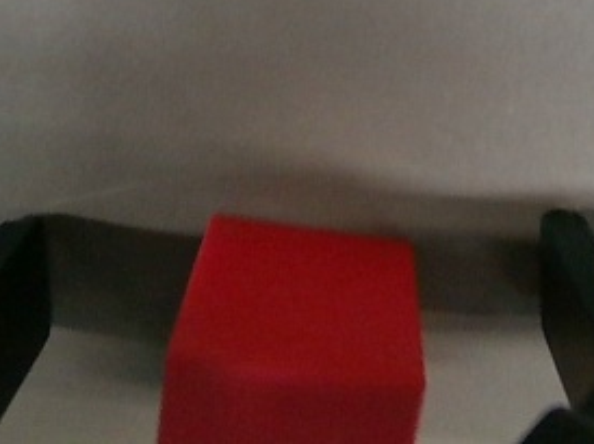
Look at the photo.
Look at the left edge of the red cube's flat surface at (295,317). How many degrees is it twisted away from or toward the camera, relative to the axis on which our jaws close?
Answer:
8° toward the camera
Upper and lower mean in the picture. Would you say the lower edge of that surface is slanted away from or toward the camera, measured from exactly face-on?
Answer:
toward the camera
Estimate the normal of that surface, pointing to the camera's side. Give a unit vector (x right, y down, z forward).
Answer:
[0.10, -0.74, -0.67]
